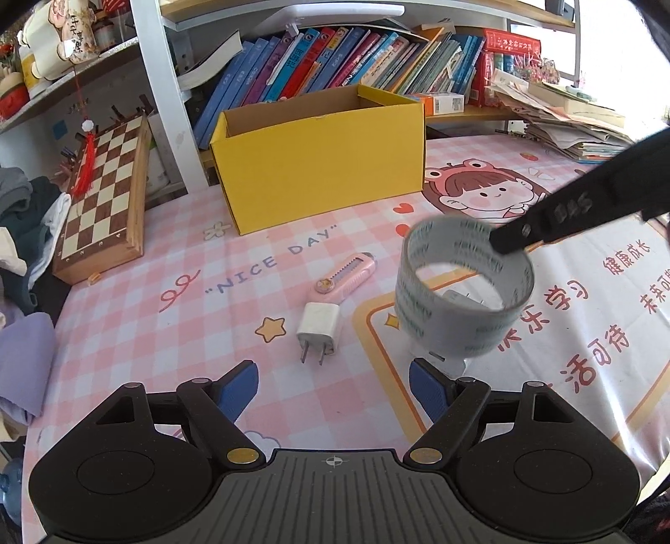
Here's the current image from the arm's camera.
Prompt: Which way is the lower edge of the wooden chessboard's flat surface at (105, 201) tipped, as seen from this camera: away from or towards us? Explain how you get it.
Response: Normal (right, down, forward): [0.02, -0.40, -0.92]
Result: towards

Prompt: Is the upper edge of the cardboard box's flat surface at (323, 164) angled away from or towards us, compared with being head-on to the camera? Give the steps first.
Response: Normal (right, down, forward): [0.28, 0.64, -0.71]
Result: towards

